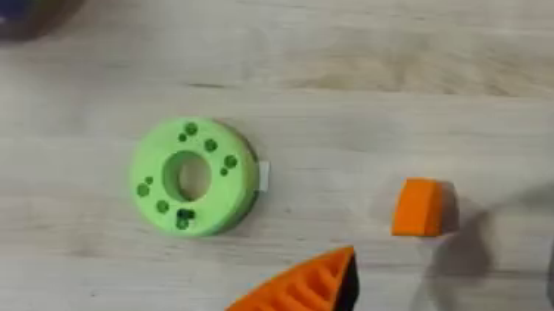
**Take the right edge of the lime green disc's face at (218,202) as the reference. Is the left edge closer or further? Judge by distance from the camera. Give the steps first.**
Normal (right, down, forward): (-0.39, -0.15, -0.91)
Result: further

